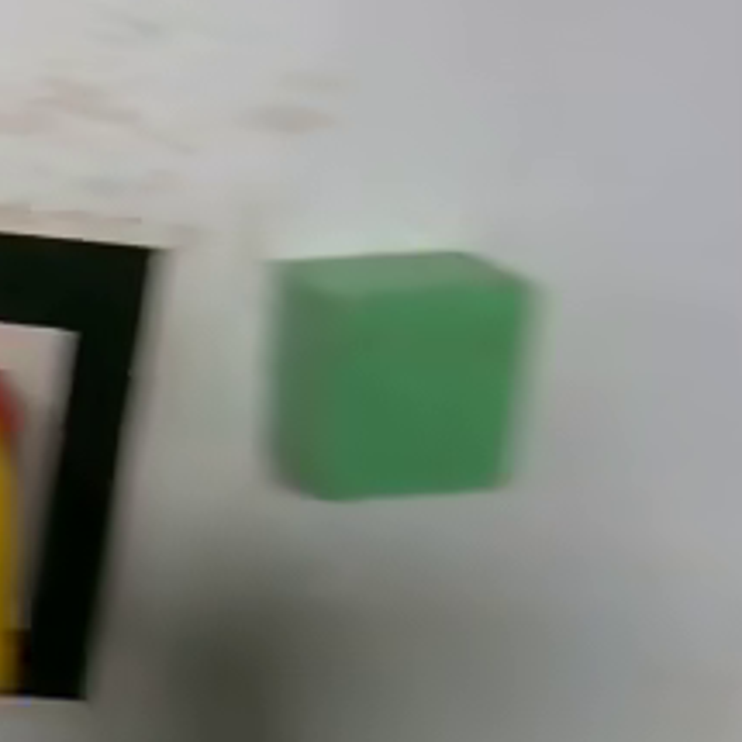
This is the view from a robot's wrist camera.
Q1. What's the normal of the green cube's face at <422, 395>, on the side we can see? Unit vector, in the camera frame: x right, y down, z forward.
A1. [0.24, 0.21, -0.95]

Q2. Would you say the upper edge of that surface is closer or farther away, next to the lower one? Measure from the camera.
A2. closer

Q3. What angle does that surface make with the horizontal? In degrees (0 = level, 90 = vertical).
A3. 4°

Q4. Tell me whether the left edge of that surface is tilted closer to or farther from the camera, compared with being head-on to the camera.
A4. closer to the camera

